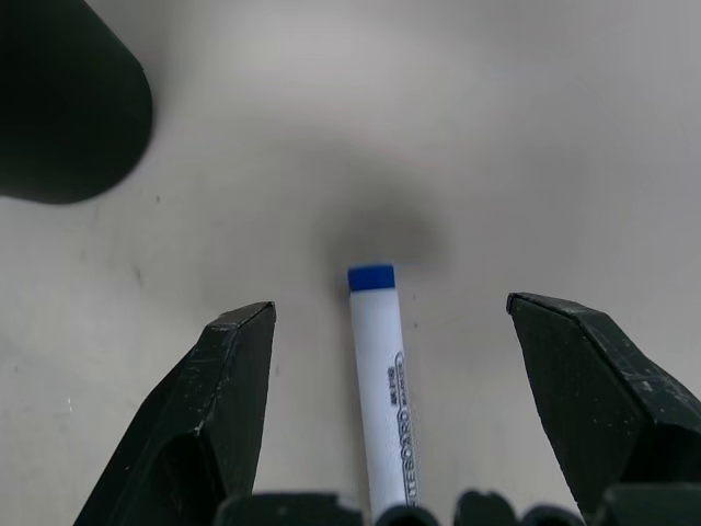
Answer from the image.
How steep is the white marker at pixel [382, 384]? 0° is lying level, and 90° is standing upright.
5 deg.

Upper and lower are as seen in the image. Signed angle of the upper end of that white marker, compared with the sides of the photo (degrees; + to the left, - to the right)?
6

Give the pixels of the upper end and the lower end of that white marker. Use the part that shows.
[369, 266] and [396, 520]

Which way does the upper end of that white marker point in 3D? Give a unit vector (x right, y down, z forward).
x=-0.11, y=-0.99, z=0.03

